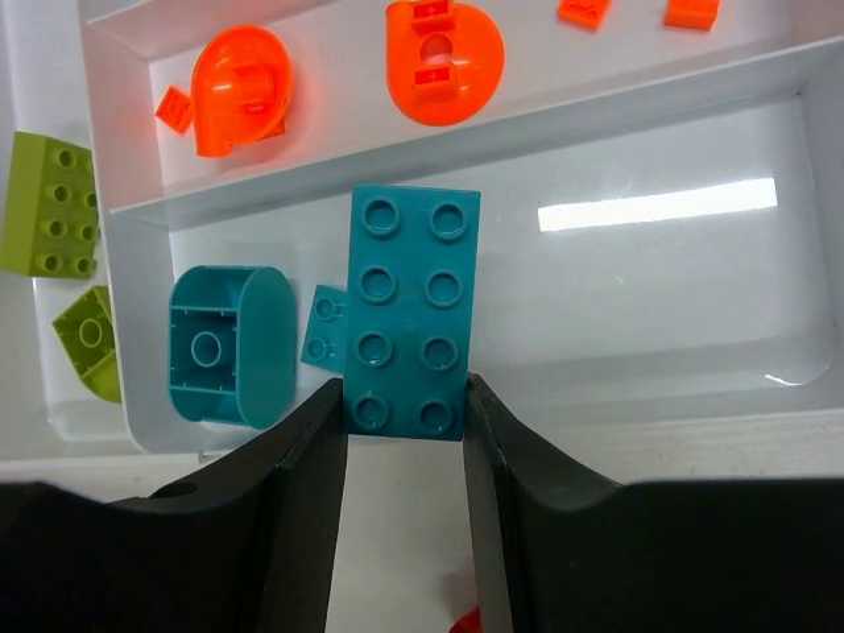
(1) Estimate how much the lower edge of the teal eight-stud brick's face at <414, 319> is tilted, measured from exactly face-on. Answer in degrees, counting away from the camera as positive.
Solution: 7
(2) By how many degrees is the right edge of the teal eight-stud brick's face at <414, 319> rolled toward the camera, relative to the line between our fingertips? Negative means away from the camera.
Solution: -1
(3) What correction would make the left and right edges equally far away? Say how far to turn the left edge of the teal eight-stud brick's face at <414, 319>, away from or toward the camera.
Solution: turn it 1° toward the camera
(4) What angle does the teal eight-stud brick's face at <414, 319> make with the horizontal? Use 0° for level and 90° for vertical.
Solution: 17°
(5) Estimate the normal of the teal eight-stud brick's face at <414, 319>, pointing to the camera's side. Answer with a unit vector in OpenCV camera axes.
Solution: [0.00, 0.11, -0.99]
